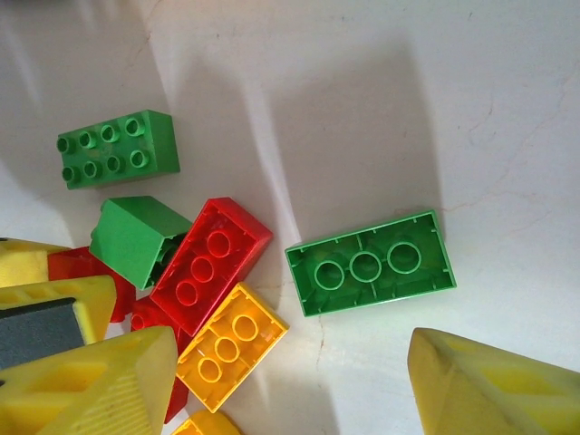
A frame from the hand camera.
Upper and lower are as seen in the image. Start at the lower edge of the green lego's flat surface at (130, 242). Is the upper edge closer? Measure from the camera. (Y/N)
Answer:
Y
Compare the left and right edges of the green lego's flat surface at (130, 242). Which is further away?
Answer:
Left.
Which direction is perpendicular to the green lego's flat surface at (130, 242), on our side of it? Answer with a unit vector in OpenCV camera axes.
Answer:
x=-0.31, y=0.09, z=-0.94
